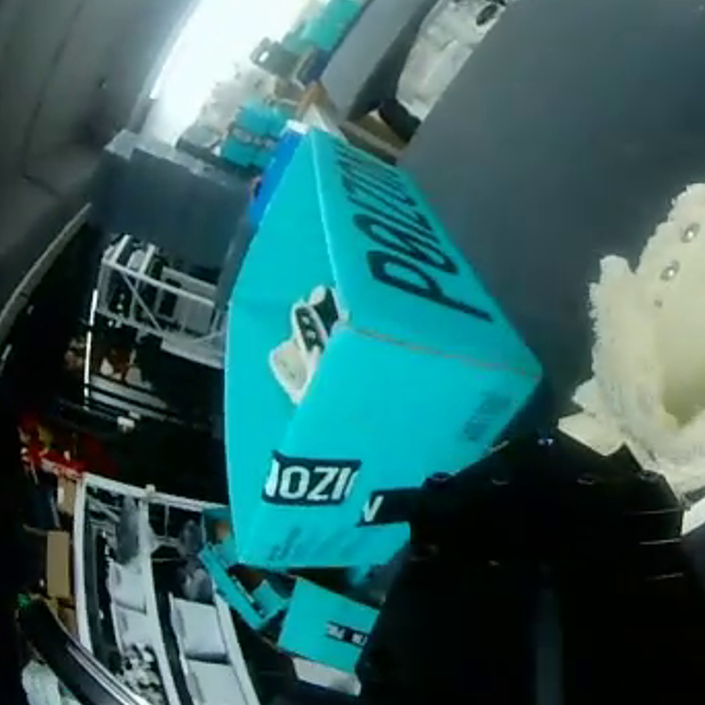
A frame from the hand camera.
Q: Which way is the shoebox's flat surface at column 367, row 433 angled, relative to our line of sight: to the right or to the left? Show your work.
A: Normal (right, down, forward): [0.21, 0.62, -0.75]
Result: Right.
